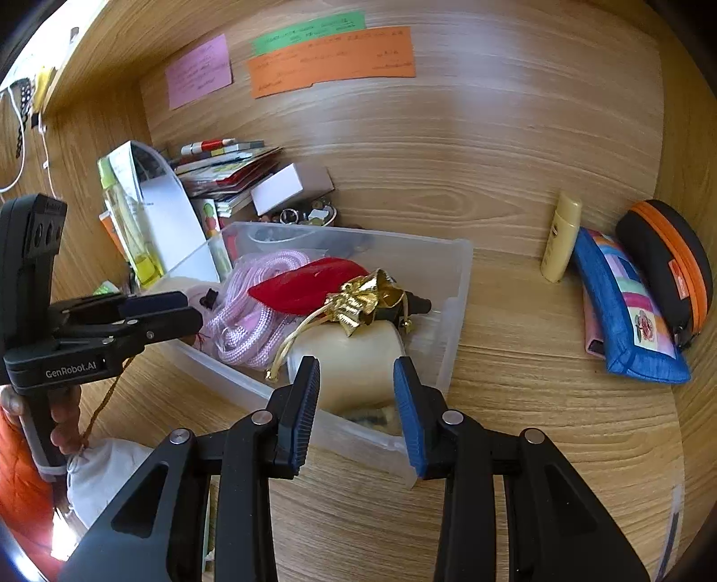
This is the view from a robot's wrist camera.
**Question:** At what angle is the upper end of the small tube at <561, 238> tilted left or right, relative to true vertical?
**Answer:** 2 deg left.

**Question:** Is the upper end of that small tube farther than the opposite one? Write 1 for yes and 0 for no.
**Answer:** 0

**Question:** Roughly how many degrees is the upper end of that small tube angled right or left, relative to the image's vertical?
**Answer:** 14 deg right.

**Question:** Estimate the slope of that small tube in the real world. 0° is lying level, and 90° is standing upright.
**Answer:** 88 deg.

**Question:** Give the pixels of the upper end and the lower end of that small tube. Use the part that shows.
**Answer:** <571, 194> and <548, 281>

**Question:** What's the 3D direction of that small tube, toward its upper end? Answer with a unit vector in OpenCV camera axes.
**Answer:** (-0.11, -0.78, -0.61)

